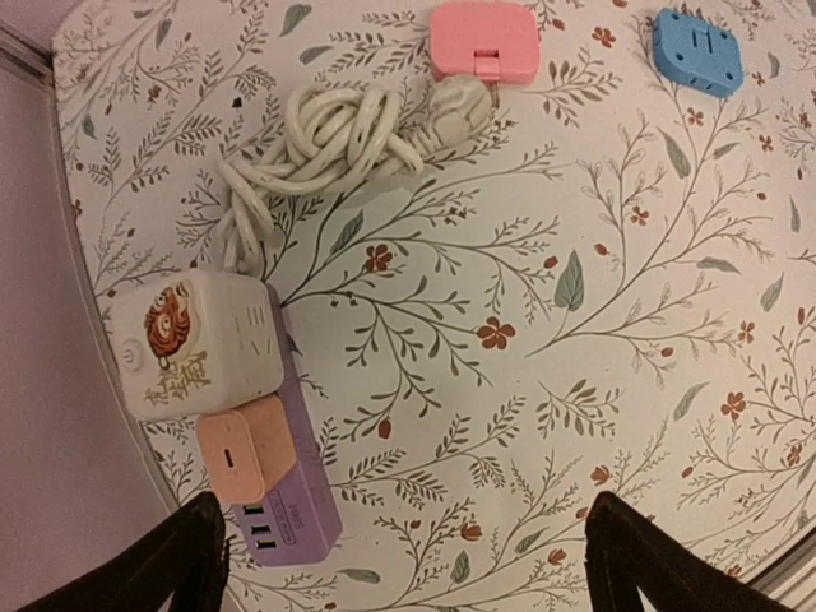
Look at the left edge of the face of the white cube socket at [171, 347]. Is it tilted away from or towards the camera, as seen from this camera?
away
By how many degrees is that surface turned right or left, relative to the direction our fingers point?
left by 7°
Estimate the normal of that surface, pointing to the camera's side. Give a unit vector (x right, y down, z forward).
x=-0.10, y=-0.02, z=-0.99
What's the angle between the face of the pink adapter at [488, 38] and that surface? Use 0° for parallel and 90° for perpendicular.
1°
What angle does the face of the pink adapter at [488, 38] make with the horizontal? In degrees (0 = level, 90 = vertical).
1°
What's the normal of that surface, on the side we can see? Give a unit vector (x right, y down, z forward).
x=-0.09, y=-0.02, z=-1.00
